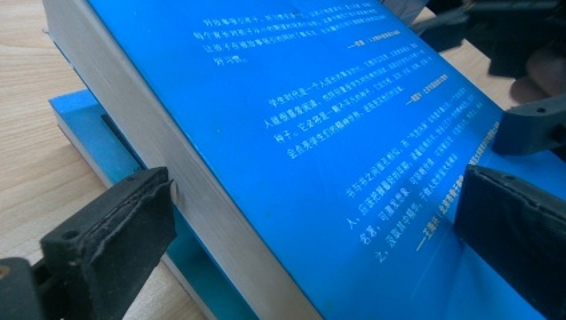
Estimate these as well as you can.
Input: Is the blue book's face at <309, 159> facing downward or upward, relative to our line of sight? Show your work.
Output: Normal (right, down, forward): x=0.39, y=-0.50, z=-0.77
Result: Upward
